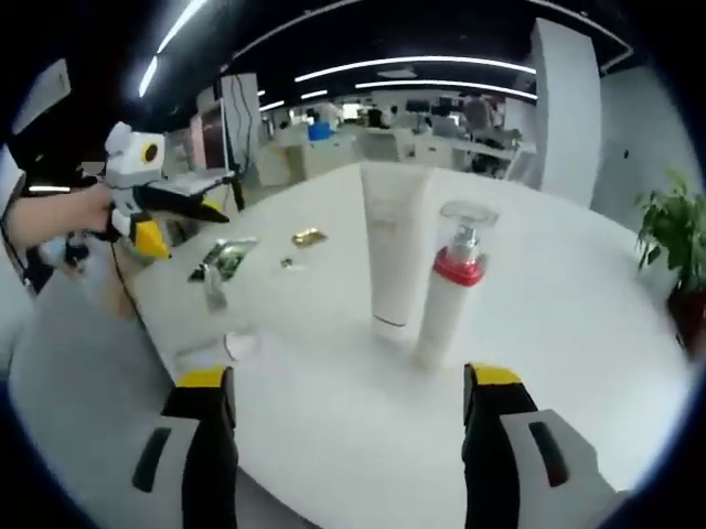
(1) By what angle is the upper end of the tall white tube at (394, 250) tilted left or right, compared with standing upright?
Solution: 1 deg right.
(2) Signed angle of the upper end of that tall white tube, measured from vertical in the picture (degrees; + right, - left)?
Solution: 3
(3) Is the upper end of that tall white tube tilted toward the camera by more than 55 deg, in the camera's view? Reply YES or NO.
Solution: NO
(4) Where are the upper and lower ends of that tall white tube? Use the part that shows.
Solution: (396, 162) and (388, 338)
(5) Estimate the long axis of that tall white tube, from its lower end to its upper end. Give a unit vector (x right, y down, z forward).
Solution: (-0.05, -0.85, -0.53)
